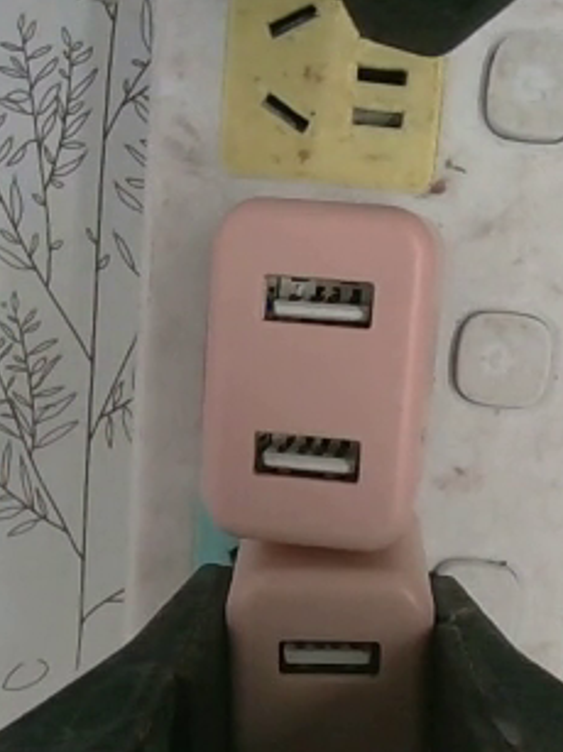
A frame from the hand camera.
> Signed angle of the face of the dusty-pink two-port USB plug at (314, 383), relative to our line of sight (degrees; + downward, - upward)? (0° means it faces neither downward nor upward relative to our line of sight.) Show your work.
Normal (right, down, forward): [-0.14, 0.12, -0.98]
Result: 8
